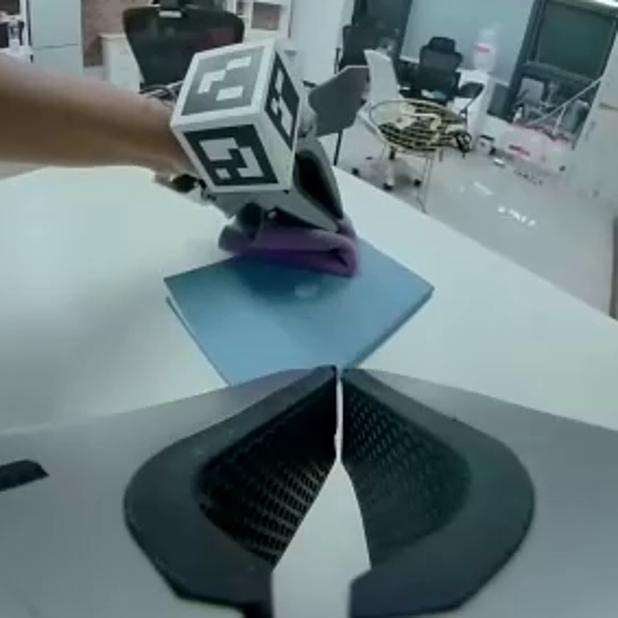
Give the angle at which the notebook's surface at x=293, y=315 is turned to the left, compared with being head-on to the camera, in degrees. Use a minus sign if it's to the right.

-7

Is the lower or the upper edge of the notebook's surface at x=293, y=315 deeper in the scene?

Upper

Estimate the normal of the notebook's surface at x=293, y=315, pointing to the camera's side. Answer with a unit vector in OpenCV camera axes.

[0.12, -0.64, -0.76]

